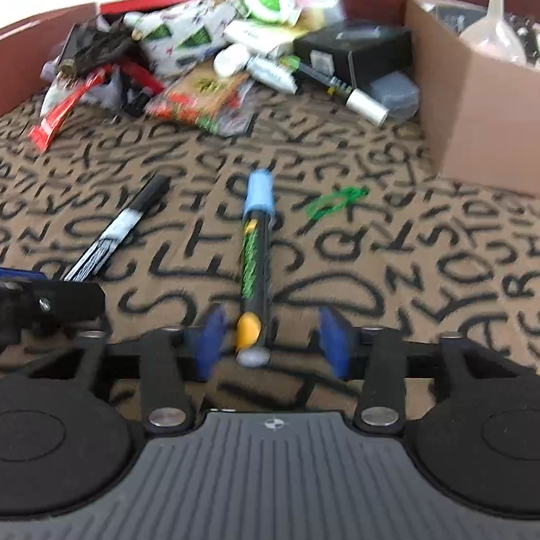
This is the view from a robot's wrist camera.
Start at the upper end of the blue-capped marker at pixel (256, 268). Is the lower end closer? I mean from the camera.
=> yes
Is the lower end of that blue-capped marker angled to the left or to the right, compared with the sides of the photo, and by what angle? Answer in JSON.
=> {"direction": "left", "degrees": 2}
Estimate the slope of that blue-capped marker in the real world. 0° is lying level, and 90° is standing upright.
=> 3°
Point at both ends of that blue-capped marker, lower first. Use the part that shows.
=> (252, 367) and (260, 169)
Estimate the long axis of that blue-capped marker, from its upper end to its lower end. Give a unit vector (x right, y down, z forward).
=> (-0.01, 0.79, -0.61)
